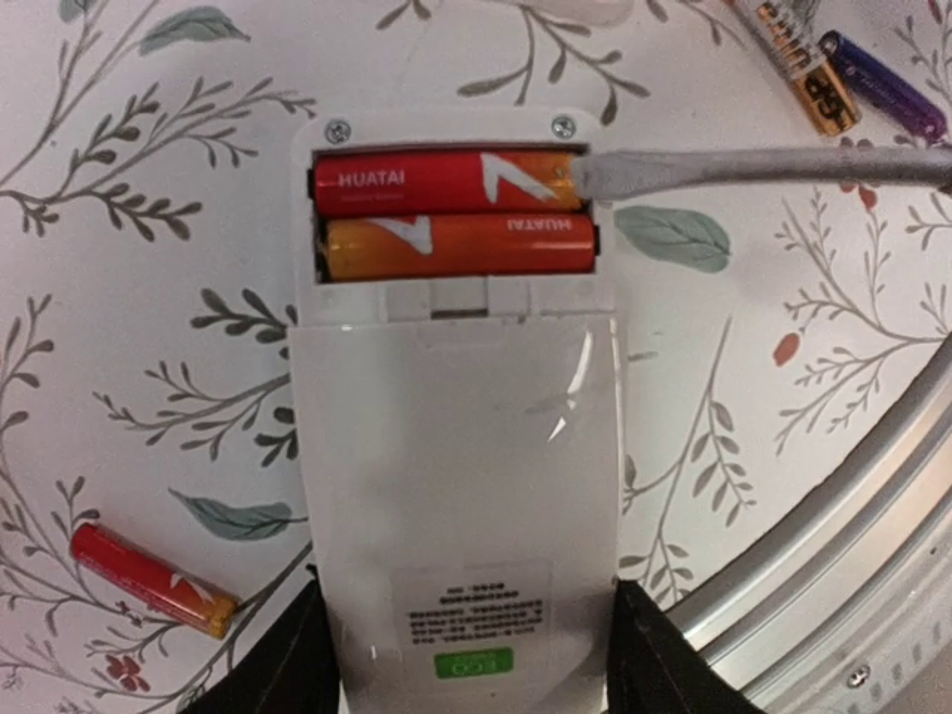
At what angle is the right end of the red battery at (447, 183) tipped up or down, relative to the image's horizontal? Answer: up by 1 degree
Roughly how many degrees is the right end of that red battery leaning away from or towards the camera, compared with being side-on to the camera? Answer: away from the camera by 3 degrees
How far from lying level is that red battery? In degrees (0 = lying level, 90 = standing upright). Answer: 2 degrees
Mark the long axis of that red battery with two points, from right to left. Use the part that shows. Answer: (581, 185) and (314, 189)
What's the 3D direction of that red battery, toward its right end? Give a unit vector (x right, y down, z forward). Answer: (0.99, -0.04, 0.09)
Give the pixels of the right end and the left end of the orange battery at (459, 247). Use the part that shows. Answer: (595, 244) and (323, 255)
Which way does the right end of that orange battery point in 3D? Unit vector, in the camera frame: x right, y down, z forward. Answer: (0.99, -0.05, 0.09)
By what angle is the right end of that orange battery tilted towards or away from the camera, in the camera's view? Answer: away from the camera by 4 degrees
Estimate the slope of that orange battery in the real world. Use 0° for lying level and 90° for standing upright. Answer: 2 degrees
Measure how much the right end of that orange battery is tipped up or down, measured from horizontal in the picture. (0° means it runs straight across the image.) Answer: up by 2 degrees
